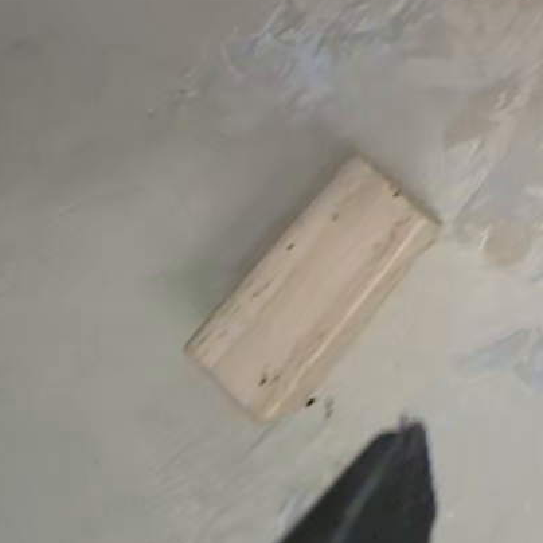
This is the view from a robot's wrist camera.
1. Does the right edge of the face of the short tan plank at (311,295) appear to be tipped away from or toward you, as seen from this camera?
toward
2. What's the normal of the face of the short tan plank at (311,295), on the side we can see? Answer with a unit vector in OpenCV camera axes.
x=-0.27, y=-0.04, z=-0.96
